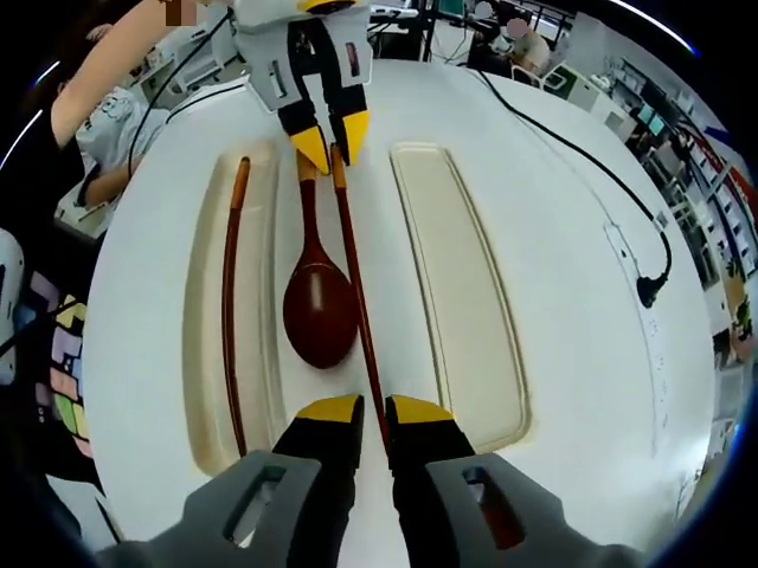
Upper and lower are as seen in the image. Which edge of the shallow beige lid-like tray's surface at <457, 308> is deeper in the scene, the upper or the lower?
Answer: The upper edge.
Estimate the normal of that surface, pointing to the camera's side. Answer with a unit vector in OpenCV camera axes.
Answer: [0.06, -0.40, -0.91]
